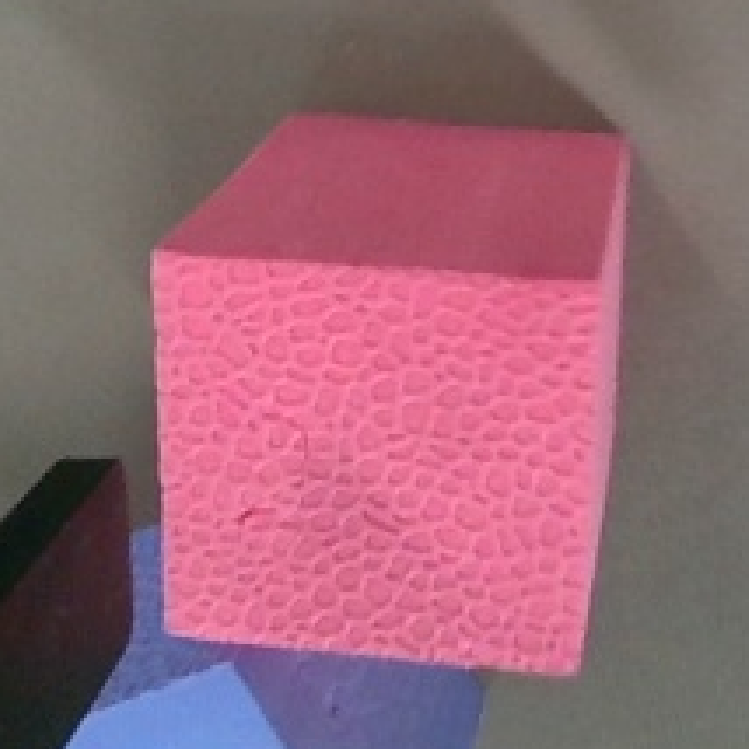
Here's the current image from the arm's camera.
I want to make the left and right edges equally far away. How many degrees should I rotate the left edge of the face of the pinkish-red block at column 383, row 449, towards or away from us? Turn it 14 degrees towards us.
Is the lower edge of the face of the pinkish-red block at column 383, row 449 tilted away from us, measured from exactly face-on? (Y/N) Y
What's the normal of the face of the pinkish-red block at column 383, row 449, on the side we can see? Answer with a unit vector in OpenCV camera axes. x=-0.22, y=0.44, z=-0.87
